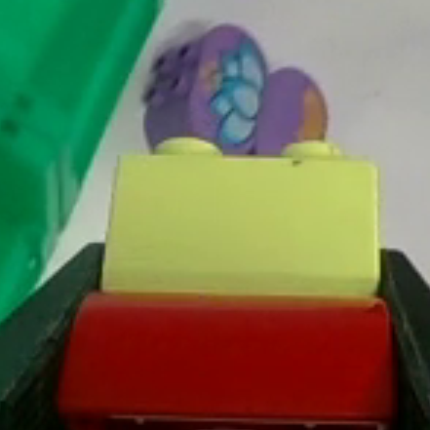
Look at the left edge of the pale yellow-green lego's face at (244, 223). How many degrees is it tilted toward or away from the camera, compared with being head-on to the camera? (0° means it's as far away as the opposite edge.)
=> away by 1°
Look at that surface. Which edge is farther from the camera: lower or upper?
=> upper
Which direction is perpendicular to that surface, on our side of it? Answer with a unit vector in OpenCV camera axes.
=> x=-0.04, y=-0.43, z=-0.90
